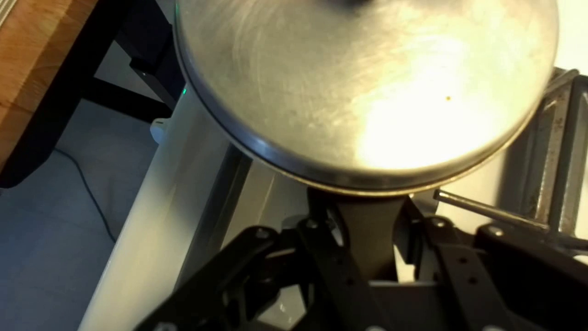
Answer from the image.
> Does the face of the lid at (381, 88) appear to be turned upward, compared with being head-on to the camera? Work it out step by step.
Normal (right, down, forward): [0.03, -0.12, -0.99]
Result: Yes
